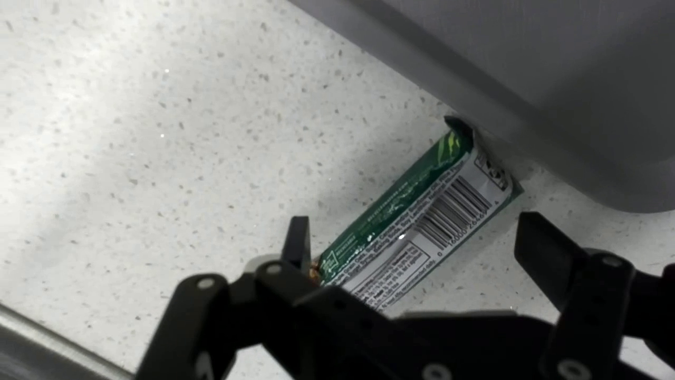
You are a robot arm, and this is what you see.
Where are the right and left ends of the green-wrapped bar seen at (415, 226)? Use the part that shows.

(499, 149) and (335, 300)

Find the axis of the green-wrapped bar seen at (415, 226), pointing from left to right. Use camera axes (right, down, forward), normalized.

[0.68, -0.69, -0.25]

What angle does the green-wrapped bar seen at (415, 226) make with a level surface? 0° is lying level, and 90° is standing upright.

1 degree

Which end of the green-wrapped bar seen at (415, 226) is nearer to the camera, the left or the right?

right

